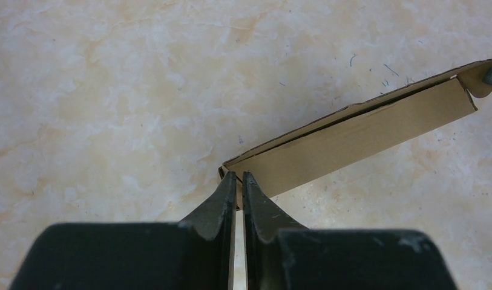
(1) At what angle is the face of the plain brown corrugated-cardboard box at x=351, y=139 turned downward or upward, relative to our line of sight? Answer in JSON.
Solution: {"direction": "up", "degrees": 1}
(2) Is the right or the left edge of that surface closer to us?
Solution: The left edge
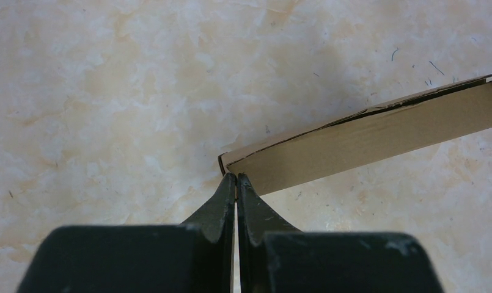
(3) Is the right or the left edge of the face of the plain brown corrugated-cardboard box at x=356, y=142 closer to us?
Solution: The left edge
